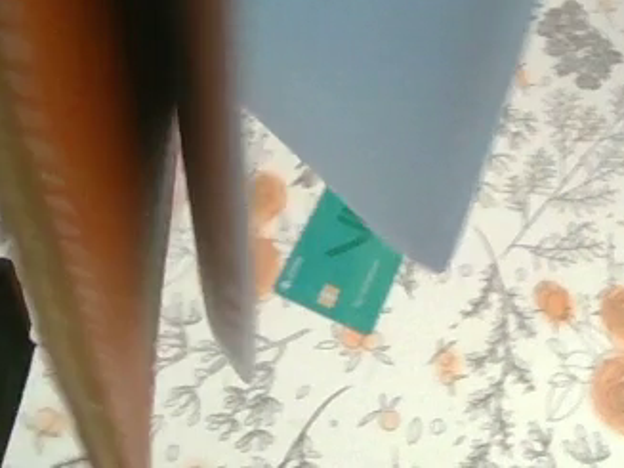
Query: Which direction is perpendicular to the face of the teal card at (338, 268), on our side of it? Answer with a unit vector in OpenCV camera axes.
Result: (0.08, -0.42, -0.90)
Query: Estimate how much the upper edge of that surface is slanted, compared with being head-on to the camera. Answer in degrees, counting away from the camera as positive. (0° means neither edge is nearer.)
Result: 23
